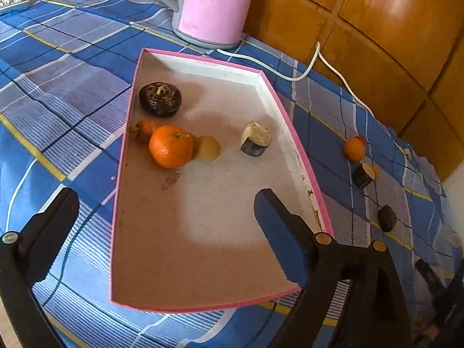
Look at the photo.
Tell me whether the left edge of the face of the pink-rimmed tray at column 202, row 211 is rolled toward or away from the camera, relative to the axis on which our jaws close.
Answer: Toward the camera.
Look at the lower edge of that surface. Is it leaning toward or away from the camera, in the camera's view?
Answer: Toward the camera.
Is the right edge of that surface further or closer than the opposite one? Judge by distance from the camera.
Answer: Further.
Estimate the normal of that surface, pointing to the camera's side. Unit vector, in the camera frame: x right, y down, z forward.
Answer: (0.39, -0.53, -0.76)
